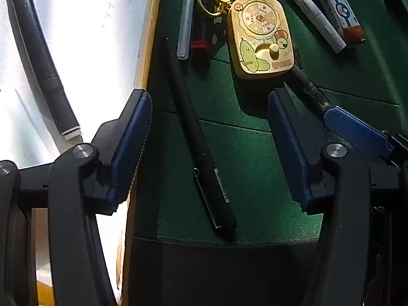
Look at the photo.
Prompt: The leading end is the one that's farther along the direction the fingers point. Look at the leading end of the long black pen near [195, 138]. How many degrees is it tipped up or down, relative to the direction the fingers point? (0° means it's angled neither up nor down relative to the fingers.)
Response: up by 47 degrees

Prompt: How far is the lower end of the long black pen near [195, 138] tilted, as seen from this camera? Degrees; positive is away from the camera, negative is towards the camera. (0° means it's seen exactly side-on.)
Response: -5

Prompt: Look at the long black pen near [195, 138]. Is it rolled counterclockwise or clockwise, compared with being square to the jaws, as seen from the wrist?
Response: counterclockwise

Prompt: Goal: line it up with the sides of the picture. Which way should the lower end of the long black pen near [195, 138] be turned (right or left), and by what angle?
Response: turn it left by 18 degrees

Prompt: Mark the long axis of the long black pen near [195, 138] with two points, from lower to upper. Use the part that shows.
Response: [229, 235] and [164, 38]

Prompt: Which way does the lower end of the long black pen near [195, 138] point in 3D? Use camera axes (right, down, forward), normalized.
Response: (0.30, 0.95, -0.02)

